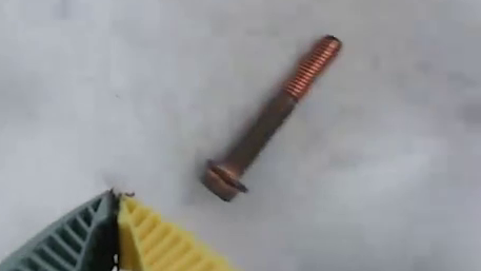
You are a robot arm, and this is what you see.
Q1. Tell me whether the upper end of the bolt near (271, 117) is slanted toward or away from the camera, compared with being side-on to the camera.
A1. Away

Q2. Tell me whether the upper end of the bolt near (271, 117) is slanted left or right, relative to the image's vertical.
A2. Right

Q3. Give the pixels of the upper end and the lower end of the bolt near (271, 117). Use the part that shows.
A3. (335, 37) and (211, 192)

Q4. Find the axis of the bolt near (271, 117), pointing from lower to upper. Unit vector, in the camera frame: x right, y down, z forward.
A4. x=0.61, y=-0.78, z=0.12

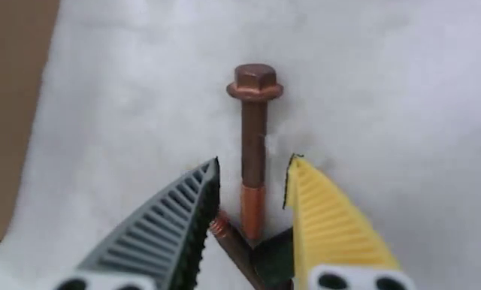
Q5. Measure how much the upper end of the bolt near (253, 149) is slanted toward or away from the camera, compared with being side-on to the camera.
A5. 27° toward

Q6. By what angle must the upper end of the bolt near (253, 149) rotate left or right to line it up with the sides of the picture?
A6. Turn it 1° left

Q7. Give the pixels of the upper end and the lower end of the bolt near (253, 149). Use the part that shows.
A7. (255, 64) and (251, 241)

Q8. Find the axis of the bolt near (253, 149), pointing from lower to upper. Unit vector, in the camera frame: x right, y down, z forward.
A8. x=0.01, y=-0.91, z=-0.42

